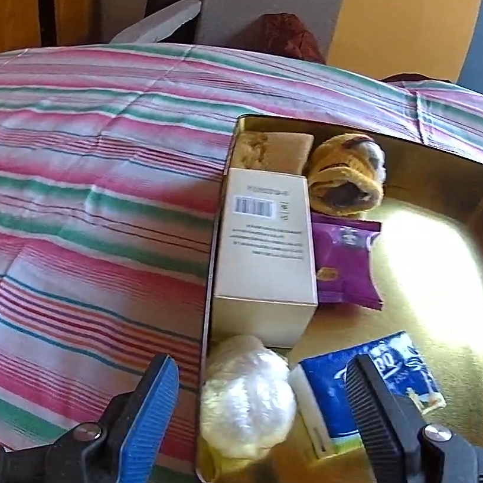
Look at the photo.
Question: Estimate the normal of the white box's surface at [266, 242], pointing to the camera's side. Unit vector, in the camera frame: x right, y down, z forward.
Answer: x=0.11, y=-0.64, z=-0.76

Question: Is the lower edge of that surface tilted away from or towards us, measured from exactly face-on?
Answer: towards us

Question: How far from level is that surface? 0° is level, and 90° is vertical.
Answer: 2°

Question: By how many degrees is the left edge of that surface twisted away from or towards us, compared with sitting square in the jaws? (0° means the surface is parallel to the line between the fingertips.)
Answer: 8° towards us

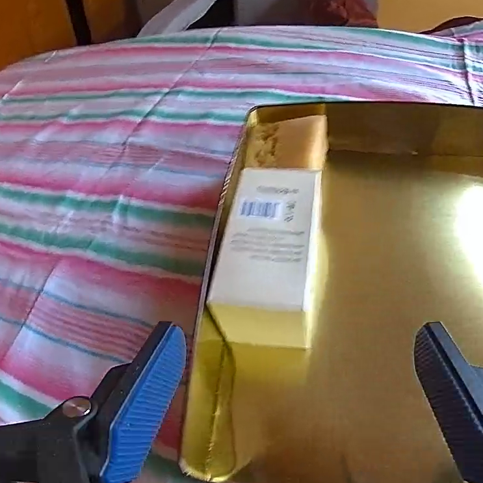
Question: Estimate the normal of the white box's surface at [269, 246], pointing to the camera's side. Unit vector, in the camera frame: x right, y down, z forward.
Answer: x=-0.13, y=-0.60, z=-0.79

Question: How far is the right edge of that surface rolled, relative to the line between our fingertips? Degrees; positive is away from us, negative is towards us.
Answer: -2

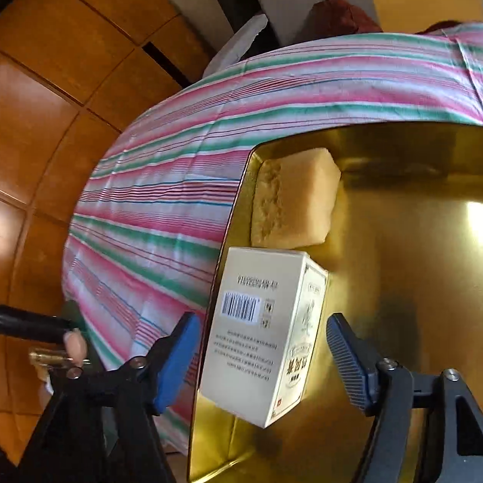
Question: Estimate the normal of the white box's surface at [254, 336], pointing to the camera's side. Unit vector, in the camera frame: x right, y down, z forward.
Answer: x=-0.53, y=-0.30, z=-0.79

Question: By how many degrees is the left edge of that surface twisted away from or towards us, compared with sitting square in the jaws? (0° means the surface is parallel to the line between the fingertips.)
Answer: 27° away from us

